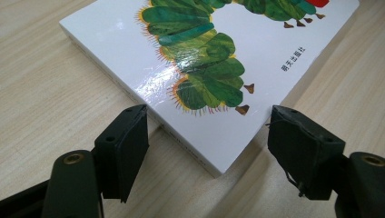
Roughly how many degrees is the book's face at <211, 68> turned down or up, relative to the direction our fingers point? 41° up
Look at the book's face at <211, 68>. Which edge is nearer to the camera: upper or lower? the lower edge
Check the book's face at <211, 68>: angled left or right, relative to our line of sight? right
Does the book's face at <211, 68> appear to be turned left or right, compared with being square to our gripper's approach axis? right
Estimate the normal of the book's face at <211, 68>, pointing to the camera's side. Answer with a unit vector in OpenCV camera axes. x=0.11, y=-0.40, z=-0.91
